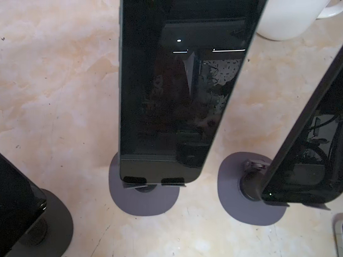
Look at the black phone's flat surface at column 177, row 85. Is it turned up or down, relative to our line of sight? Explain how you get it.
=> Normal (right, down, forward): x=0.20, y=0.55, z=-0.81
Result: down
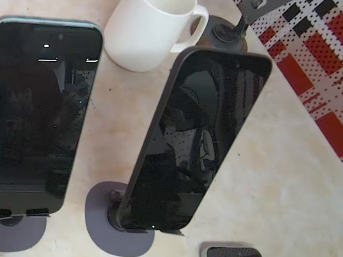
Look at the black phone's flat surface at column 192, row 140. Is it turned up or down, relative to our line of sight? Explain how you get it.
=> Normal (right, down, forward): x=0.52, y=0.41, z=-0.75
Result: down
